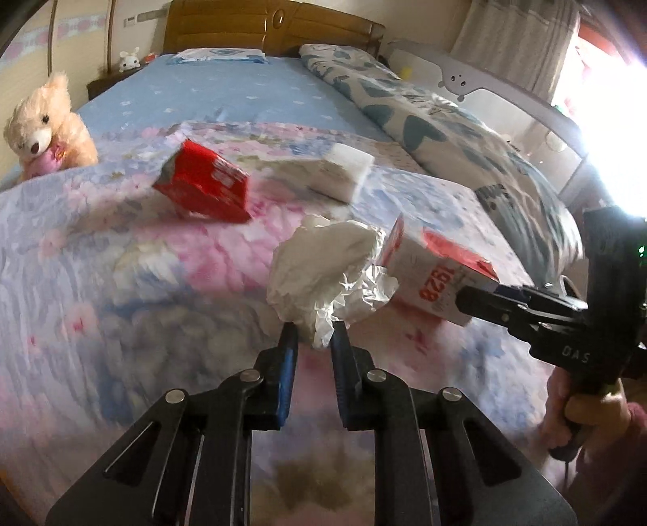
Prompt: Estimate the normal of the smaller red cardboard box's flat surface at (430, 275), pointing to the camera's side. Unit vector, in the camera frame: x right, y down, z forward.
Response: [-0.30, 0.50, -0.81]

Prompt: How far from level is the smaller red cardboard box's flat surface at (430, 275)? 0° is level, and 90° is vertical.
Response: 77 degrees.

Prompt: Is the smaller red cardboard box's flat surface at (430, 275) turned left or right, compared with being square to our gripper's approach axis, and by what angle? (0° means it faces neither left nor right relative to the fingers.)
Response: Left by 21 degrees.

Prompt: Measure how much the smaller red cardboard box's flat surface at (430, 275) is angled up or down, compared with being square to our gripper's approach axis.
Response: Down by 17 degrees.

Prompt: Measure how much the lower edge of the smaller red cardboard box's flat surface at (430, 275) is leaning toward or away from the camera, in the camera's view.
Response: Away by 33 degrees.

